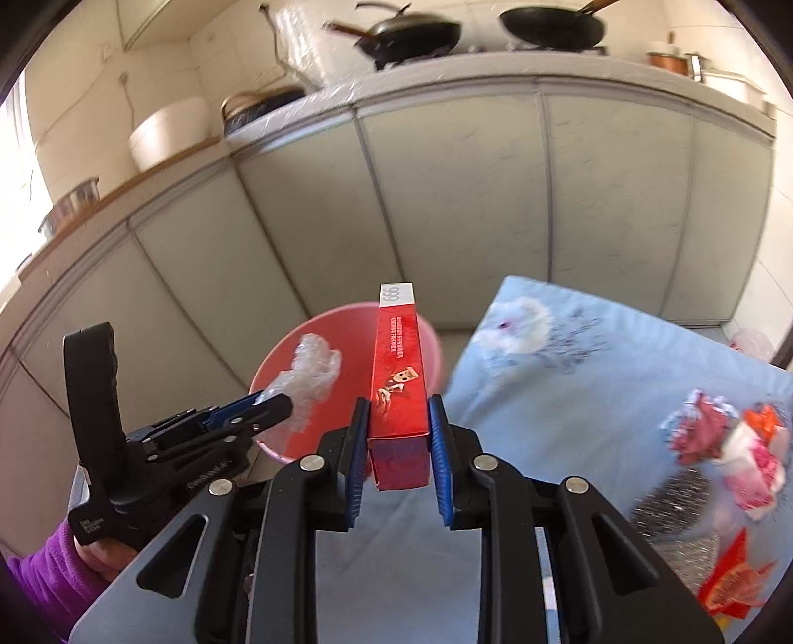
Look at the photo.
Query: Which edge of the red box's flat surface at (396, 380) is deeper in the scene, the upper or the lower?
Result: Upper.
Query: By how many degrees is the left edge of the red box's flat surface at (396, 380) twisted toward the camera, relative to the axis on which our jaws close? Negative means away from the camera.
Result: -5
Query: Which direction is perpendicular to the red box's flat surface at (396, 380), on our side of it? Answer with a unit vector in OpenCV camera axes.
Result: x=-0.09, y=-0.84, z=-0.54
